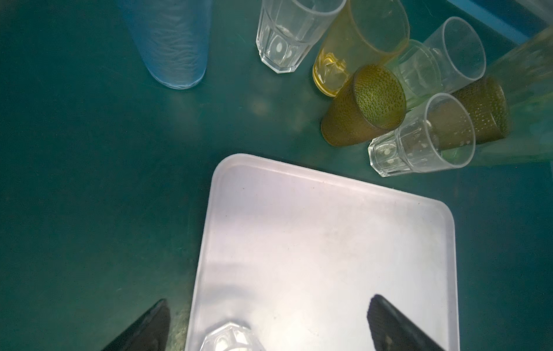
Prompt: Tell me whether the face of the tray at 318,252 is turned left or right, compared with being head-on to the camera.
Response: Right.

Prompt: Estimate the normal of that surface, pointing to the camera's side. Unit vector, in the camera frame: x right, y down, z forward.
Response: [0.34, -0.20, -0.92]

